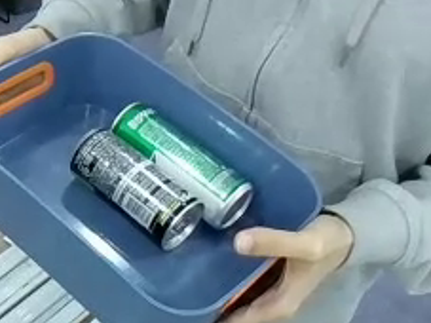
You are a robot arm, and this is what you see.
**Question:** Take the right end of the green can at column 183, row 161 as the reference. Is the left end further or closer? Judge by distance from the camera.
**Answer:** Further

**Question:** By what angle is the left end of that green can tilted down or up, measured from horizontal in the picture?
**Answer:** 39° up

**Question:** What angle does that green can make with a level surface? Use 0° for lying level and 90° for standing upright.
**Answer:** 3°

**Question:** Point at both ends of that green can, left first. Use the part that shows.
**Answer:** column 120, row 112 and column 244, row 212

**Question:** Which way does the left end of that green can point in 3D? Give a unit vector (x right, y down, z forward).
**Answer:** (-0.74, -0.60, 0.32)

